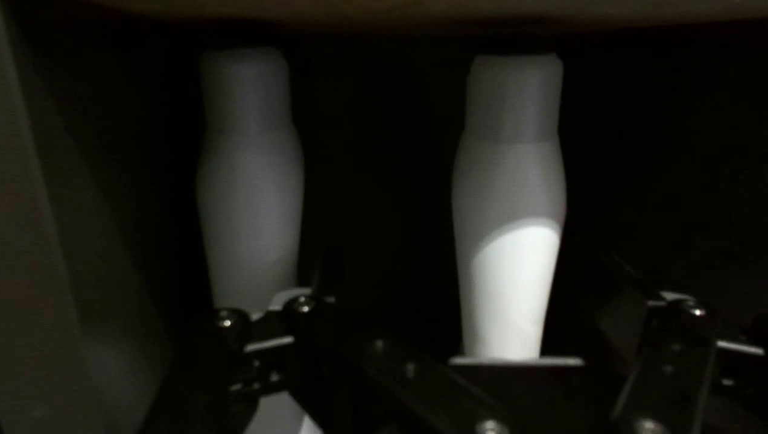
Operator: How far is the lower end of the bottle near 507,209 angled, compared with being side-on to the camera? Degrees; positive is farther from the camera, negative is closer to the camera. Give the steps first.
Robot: Ends: lower 499,361; upper 515,55
Axis, upper to lower (right, down, forward): x=-0.04, y=1.00, z=0.04
Result: 1
